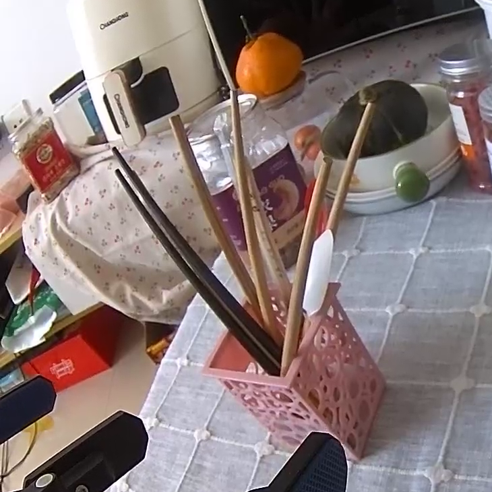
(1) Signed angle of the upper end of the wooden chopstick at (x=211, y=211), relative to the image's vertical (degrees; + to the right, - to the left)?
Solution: -24
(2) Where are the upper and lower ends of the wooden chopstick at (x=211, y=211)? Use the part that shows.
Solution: (x=173, y=115) and (x=256, y=304)
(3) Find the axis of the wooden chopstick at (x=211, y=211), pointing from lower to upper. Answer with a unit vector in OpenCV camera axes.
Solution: [-0.46, -0.88, -0.09]
